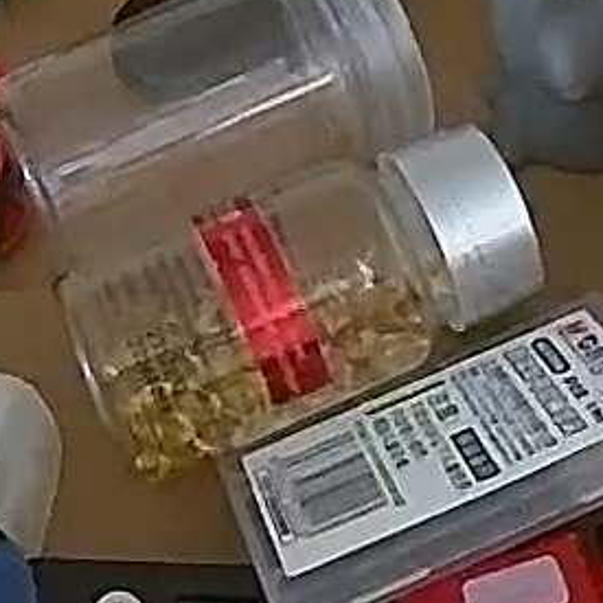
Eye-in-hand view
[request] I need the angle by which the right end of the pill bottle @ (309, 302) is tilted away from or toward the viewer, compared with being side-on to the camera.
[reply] 7 degrees away
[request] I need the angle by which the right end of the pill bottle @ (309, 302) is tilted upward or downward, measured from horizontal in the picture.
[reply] 26 degrees up
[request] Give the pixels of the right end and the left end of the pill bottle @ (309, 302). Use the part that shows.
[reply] (522, 197) and (97, 406)
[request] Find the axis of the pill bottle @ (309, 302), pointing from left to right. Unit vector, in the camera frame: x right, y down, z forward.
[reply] (0.89, -0.44, 0.12)
